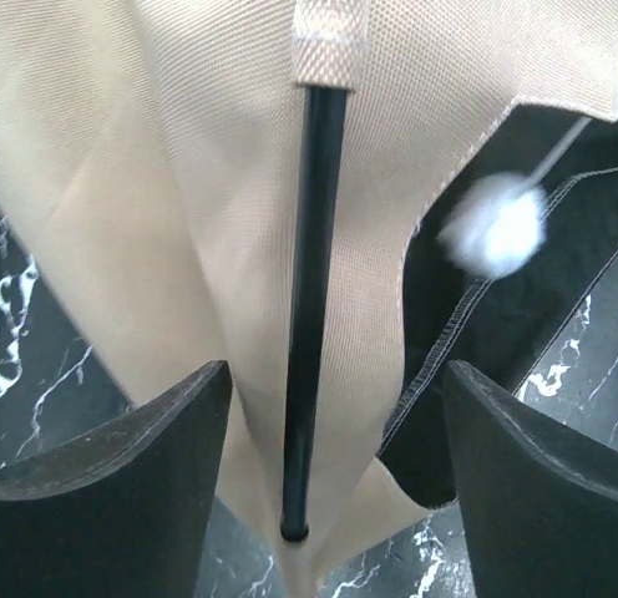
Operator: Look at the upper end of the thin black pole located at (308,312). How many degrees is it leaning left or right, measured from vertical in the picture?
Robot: 4° right.
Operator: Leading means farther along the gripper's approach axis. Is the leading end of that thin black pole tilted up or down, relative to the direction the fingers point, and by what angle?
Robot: 70° up.
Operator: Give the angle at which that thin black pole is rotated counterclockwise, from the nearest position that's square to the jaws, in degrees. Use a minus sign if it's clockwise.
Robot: -6
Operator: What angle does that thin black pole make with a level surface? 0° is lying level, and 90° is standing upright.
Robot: 39°.
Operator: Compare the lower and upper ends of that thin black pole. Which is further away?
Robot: Lower.
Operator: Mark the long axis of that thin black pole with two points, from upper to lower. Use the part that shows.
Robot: (325,87) and (291,541)
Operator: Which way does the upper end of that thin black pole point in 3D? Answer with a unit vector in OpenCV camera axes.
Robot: x=0.06, y=-0.87, z=-0.49
